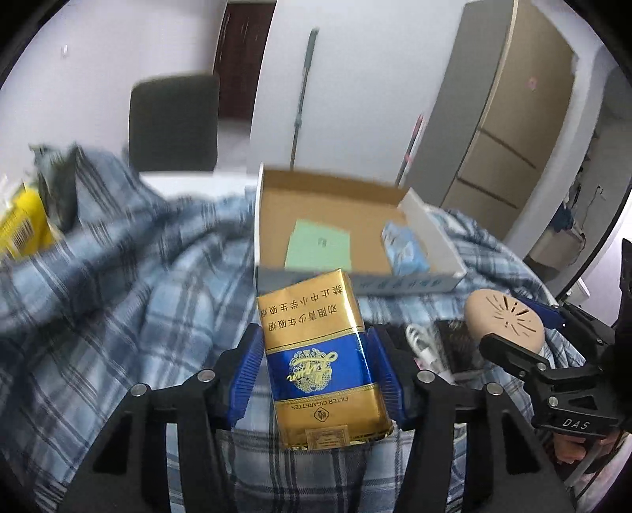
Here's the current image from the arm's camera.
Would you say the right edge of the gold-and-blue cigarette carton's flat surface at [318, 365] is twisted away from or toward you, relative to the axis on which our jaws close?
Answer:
toward
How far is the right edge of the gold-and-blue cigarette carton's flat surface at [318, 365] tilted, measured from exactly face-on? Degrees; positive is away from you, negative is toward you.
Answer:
-17
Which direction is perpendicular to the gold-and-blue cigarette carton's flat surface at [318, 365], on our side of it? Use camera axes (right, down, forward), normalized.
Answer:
(-0.31, -0.40, -0.86)
